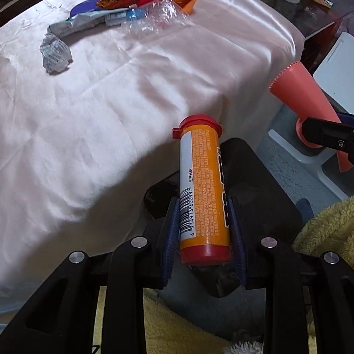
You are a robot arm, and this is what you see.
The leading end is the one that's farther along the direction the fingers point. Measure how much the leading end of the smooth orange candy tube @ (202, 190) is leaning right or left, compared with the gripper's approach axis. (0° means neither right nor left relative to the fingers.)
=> Left by 3 deg
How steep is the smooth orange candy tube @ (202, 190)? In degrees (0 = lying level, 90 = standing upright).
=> 15 deg
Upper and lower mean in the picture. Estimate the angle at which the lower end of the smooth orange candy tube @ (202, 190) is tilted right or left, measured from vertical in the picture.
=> Right by 3 deg
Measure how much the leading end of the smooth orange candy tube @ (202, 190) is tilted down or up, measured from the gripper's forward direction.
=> Up by 33 deg
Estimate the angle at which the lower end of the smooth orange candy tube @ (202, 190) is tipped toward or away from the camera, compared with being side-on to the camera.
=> Toward by 35 deg
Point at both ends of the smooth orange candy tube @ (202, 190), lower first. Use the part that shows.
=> (206, 265) and (198, 114)
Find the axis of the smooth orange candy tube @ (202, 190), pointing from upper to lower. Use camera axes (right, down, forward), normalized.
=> [-0.03, 0.83, -0.56]
